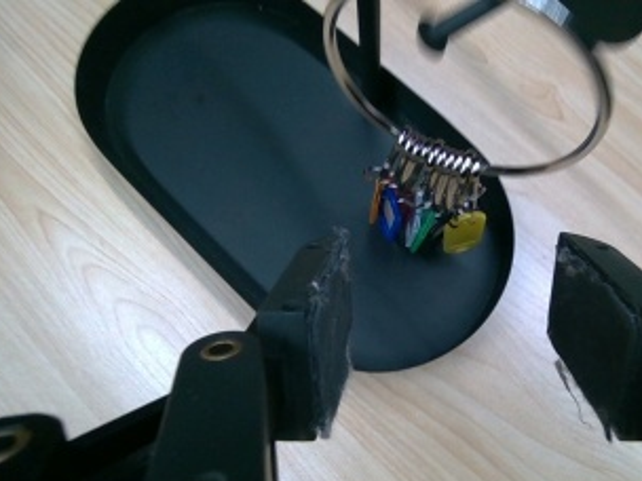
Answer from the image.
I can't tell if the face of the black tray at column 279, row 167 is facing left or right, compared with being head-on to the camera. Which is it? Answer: Left
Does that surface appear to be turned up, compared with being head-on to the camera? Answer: Yes
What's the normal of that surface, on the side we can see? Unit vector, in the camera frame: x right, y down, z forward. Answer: [-0.14, -0.27, -0.95]
